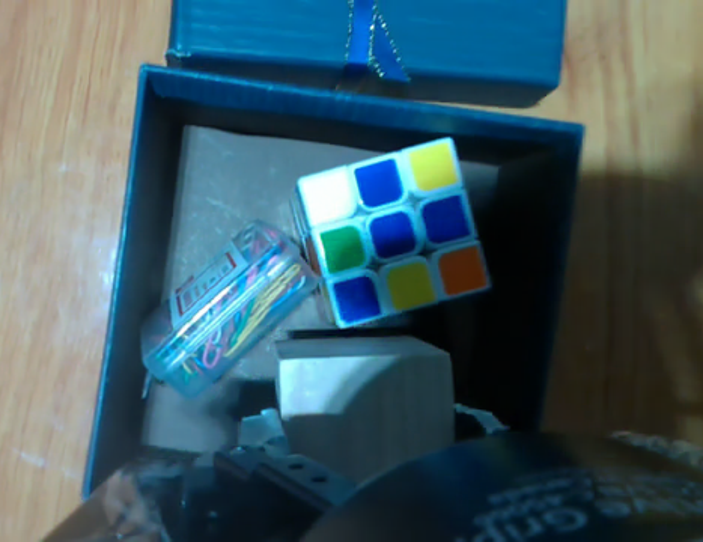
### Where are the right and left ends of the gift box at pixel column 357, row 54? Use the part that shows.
column 561, row 67 and column 168, row 42

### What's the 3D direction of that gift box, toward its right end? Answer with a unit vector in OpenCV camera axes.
x=0.99, y=0.06, z=0.16

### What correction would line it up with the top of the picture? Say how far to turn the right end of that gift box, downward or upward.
Turn it 4 degrees upward

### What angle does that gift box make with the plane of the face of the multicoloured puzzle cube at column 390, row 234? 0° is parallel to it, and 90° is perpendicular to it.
2 degrees

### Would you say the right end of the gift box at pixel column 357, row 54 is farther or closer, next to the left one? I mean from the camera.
Farther

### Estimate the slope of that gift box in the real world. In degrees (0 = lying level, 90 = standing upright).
1 degree

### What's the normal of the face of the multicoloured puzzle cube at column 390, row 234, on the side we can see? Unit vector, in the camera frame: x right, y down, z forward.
x=0.13, y=0.00, z=-0.99

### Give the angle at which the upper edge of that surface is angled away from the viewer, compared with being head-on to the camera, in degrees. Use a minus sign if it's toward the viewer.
3

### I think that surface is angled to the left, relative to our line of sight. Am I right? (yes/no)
No

